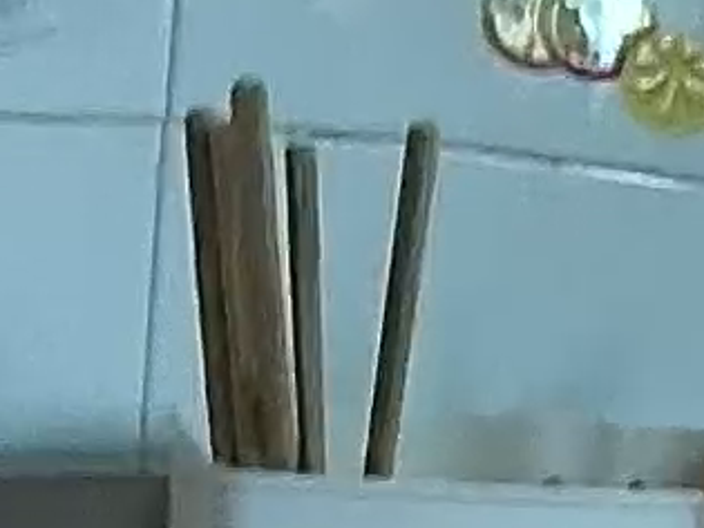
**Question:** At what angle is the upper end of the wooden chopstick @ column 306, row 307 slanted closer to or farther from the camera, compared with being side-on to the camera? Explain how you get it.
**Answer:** Ends: upper column 300, row 141; lower column 311, row 473
Axis, lower to upper (right, down, forward): (0.00, -0.86, -0.52)
Result: 34 deg closer to the camera

